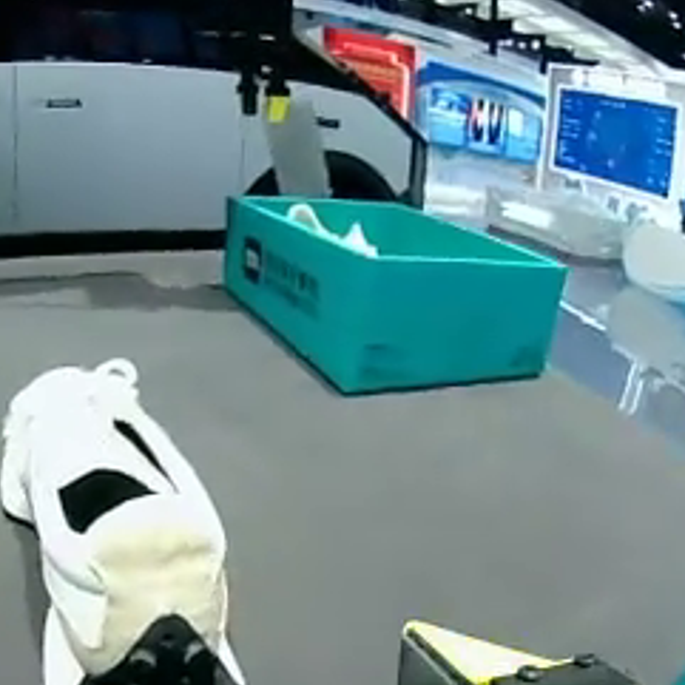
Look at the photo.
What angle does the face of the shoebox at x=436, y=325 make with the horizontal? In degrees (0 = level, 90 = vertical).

89 degrees

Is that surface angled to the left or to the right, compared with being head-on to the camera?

Right

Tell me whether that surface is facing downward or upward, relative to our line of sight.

Down

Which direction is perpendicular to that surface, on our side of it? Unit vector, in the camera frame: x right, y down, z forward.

x=0.47, y=0.38, z=-0.79

